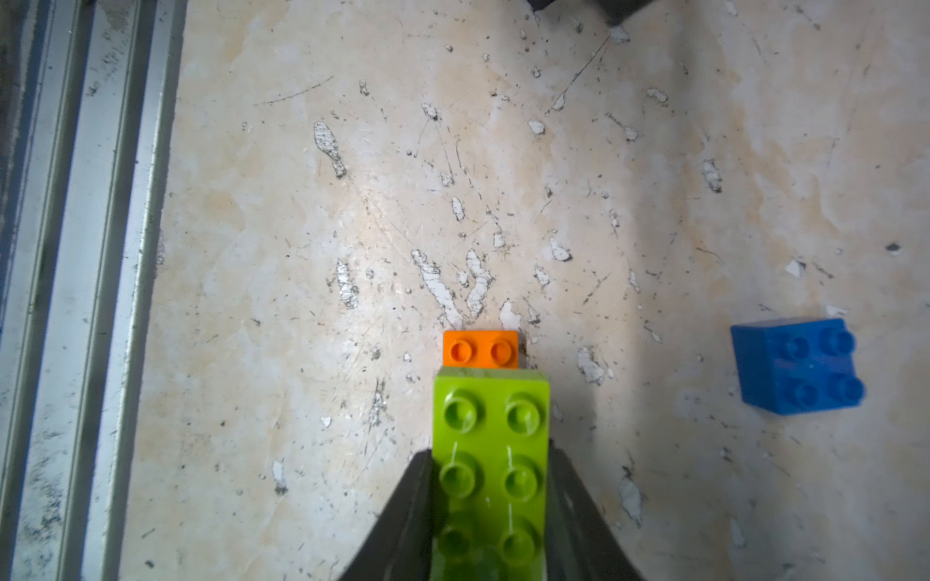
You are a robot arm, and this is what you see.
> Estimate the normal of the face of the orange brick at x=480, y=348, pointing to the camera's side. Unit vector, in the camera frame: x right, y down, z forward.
x=-0.11, y=-0.11, z=-0.99
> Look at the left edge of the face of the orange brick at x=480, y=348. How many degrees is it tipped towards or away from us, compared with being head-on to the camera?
4 deg away
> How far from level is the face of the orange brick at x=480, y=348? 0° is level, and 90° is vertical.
3 deg
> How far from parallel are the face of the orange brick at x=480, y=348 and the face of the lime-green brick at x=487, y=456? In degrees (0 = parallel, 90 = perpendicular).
2 deg
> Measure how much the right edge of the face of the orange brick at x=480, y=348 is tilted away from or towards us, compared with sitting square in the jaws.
4 deg towards
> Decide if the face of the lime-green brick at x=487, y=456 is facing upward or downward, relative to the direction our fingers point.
up
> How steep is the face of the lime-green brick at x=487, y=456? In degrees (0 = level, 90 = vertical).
3 deg
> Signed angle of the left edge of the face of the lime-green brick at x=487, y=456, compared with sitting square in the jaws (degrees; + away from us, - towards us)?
4
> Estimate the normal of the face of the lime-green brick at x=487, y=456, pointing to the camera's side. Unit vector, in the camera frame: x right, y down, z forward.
x=-0.12, y=-0.08, z=-0.99
